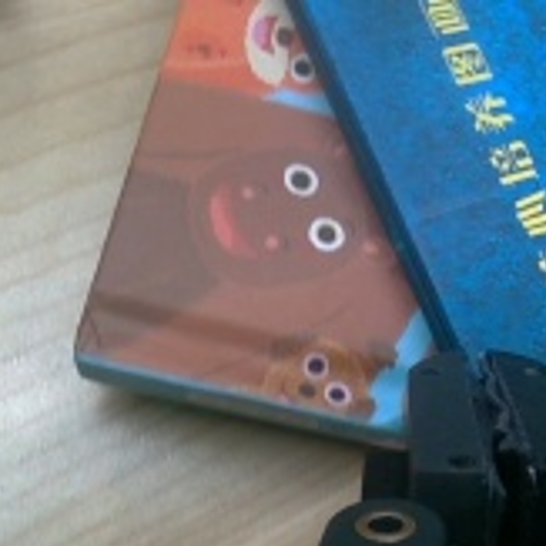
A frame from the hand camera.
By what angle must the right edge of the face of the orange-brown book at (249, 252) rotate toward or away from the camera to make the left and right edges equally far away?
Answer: Turn it 5 deg toward the camera.
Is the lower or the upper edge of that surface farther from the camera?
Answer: The upper edge.
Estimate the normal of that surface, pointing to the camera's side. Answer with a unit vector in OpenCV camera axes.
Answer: x=0.10, y=-0.38, z=-0.92
